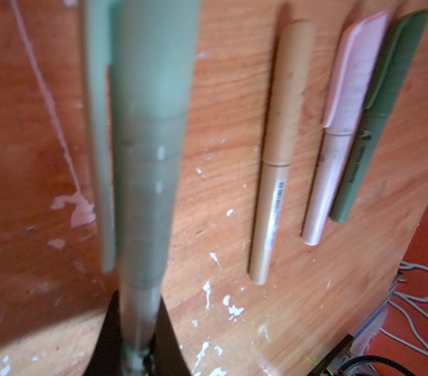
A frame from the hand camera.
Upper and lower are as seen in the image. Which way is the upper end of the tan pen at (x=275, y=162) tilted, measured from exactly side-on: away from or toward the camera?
toward the camera
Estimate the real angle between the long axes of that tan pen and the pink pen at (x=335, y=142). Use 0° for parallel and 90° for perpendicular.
2 degrees
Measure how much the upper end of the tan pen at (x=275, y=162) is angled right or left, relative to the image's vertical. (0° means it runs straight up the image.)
10 degrees right
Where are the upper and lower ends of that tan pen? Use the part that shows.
(x=299, y=21) and (x=255, y=283)
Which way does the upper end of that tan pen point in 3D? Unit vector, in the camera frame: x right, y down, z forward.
[0.05, -0.90, -0.44]
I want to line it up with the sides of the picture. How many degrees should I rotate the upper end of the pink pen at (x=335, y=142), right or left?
turn it 14 degrees left
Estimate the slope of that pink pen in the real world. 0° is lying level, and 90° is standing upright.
1 degree
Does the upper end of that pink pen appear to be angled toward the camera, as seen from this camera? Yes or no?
yes
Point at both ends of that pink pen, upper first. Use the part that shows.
(x=367, y=14) and (x=310, y=245)
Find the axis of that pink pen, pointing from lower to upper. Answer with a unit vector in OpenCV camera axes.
[0.03, -0.89, -0.46]
